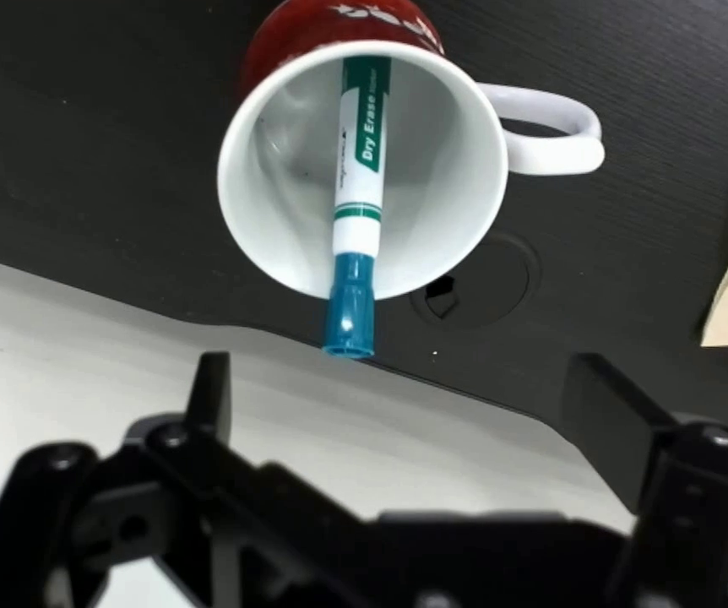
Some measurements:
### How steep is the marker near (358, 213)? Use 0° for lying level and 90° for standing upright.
51 degrees.

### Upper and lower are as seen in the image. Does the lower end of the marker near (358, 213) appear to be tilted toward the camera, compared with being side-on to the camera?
Yep.

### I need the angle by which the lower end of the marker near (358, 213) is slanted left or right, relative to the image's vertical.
4 degrees left.

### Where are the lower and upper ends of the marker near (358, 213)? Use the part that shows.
(347, 357) and (370, 56)

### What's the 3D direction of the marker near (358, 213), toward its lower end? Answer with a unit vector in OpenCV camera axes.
x=-0.07, y=0.96, z=-0.25

